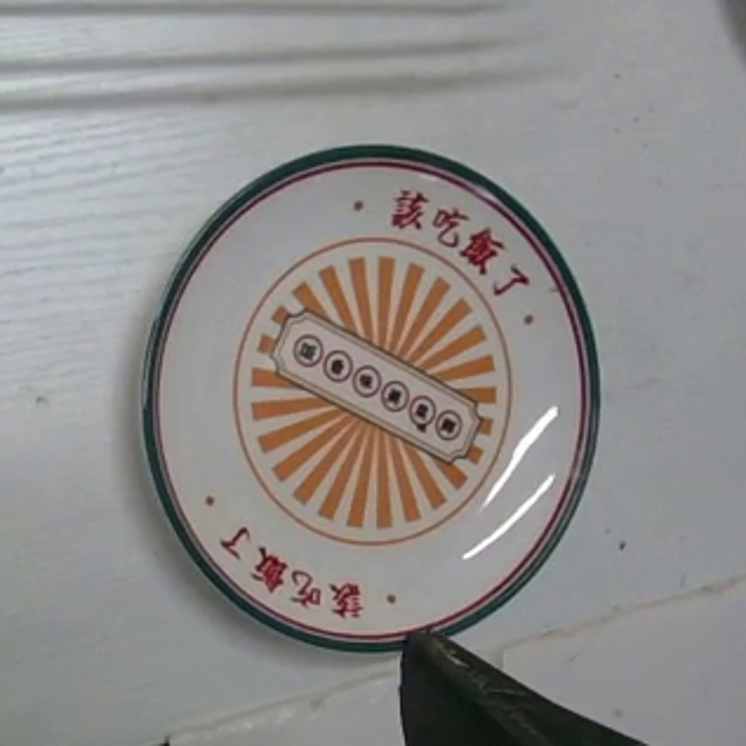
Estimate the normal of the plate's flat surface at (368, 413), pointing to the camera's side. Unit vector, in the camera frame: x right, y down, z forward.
[0.45, -0.07, -0.89]
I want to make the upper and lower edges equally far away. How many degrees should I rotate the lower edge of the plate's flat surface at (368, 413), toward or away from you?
Turn it 2° away from me.
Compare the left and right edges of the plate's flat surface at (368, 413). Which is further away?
Right.
